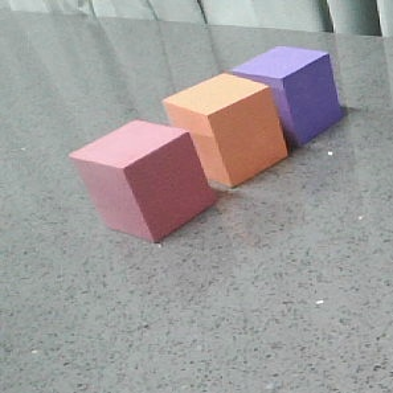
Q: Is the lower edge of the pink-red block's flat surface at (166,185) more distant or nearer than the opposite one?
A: more distant
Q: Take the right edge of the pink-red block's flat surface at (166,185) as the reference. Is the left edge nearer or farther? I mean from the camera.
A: nearer
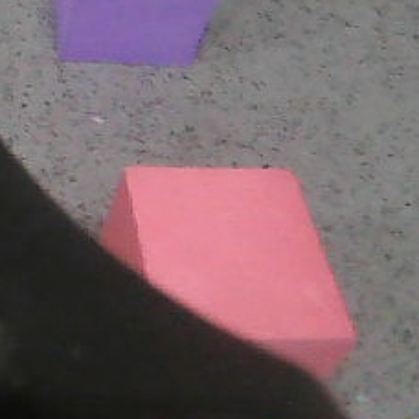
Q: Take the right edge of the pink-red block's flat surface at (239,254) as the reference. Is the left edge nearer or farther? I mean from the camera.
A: nearer
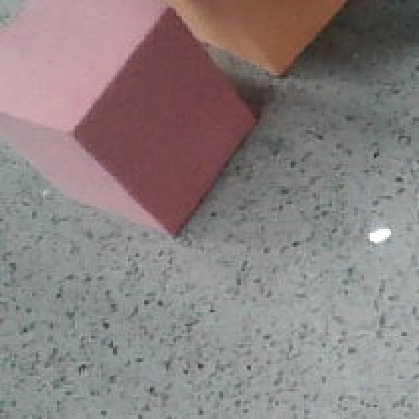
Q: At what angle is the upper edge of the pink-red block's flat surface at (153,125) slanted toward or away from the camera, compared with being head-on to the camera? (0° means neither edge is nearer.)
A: toward the camera by 16°
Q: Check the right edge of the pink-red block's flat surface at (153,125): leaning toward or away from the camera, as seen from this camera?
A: away from the camera
